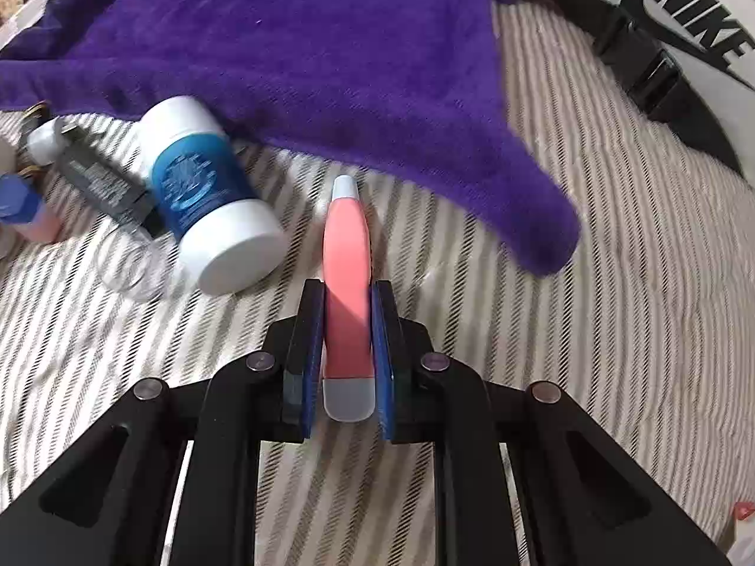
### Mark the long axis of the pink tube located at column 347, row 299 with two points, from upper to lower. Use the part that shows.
column 344, row 175 and column 350, row 422

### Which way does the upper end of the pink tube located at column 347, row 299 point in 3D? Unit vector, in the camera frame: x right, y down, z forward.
x=-0.06, y=-0.94, z=0.34

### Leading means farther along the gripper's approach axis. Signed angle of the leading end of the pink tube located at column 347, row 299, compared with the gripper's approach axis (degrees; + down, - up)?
-41

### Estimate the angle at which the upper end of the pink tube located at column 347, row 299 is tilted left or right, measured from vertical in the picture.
1 degree left.

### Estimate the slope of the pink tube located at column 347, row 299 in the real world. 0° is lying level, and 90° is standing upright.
3 degrees.

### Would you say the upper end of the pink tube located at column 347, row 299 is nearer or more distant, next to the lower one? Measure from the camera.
More distant.

